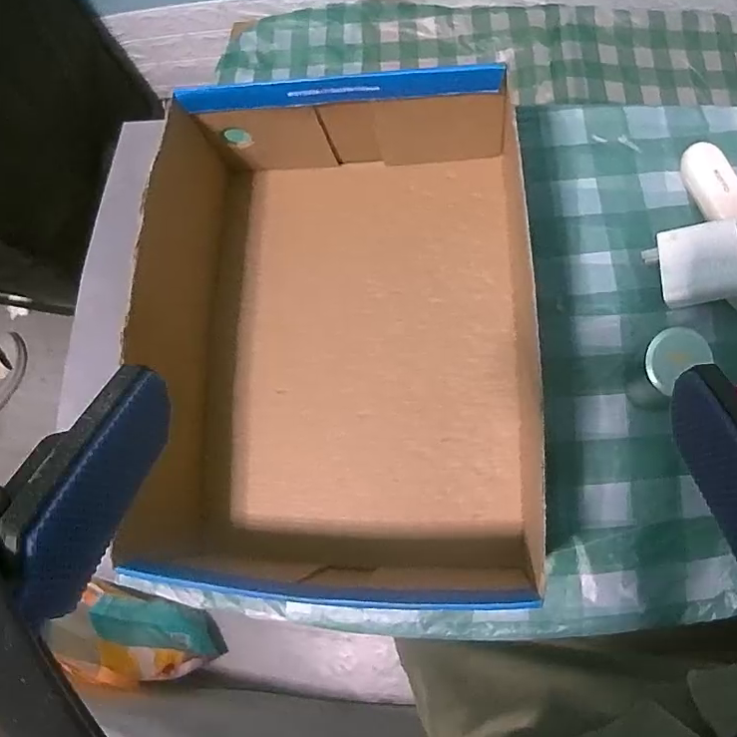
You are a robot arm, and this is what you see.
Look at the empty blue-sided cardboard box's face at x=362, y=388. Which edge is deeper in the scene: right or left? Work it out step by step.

Normal (right, down, forward): (-0.17, -0.18, -0.97)
Result: Left

